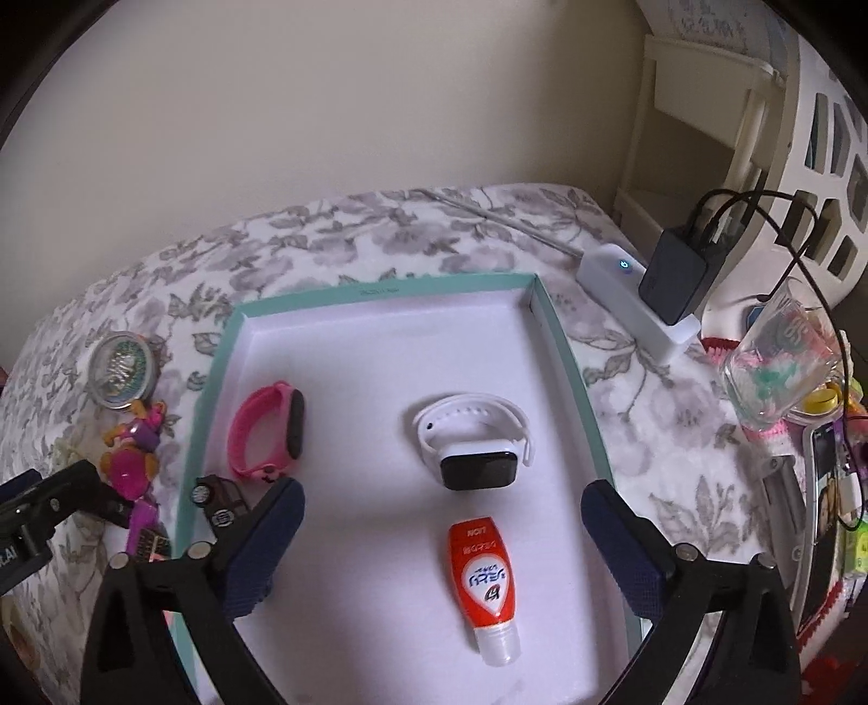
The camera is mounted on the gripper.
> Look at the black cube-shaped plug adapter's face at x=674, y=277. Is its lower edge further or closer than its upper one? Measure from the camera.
further
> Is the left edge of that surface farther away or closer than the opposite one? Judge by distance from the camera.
farther away
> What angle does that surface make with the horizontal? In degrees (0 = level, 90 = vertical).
86 deg
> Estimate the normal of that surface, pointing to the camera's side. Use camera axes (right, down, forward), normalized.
x=-0.88, y=0.43, z=-0.22
